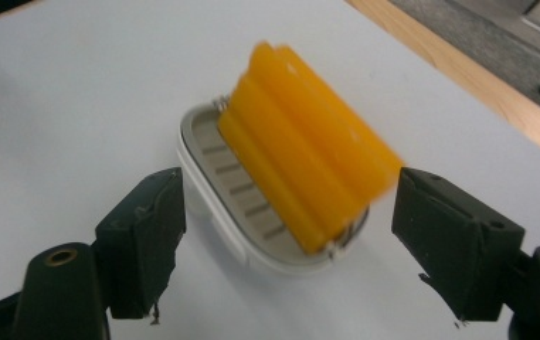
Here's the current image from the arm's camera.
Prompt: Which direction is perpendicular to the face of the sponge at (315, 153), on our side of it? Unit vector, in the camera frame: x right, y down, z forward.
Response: [-0.47, 0.01, -0.88]

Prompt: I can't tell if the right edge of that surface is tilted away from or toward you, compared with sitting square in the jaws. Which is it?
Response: toward

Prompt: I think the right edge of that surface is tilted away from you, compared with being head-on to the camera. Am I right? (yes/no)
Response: no

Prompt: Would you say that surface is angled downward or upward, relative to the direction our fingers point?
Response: up

